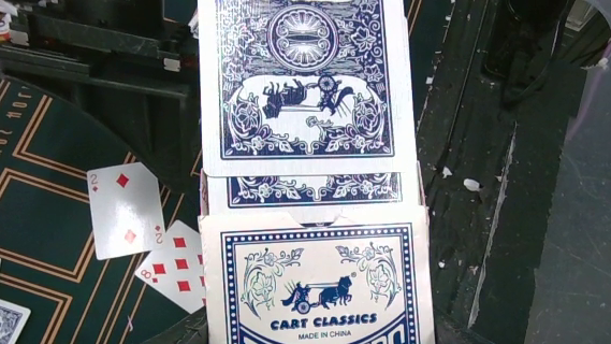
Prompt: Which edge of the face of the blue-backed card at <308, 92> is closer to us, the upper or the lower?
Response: Lower.

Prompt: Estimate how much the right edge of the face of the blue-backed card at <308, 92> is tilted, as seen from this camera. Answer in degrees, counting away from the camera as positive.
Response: 3

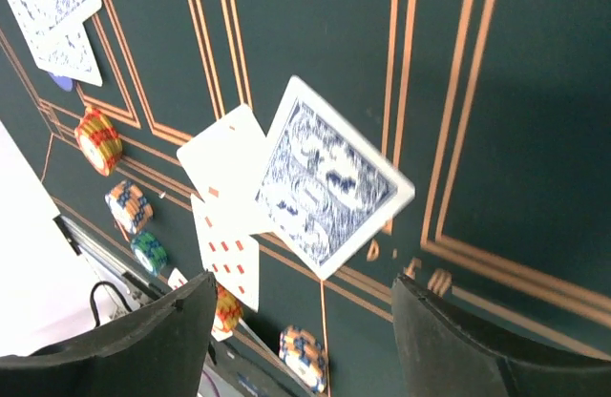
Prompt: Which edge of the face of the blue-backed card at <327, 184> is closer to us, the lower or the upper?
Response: Upper.

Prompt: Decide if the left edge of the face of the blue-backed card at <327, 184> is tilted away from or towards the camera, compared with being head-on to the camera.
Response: Away.

